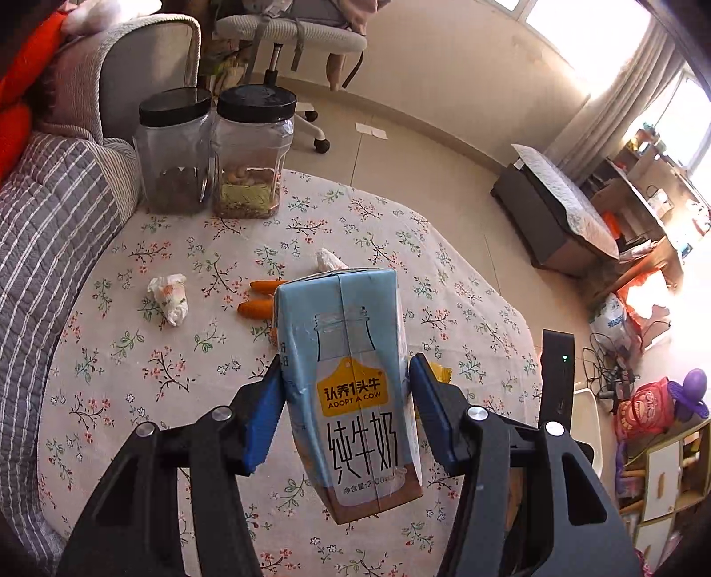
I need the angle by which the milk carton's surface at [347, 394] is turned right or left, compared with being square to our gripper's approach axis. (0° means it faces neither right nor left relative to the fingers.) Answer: 9 degrees right
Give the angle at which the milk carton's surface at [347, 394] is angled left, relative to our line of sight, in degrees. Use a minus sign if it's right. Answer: -10
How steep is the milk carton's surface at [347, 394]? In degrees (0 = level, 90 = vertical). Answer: 30 degrees
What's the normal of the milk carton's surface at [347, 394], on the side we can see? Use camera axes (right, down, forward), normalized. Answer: (0.19, -0.08, -0.98)
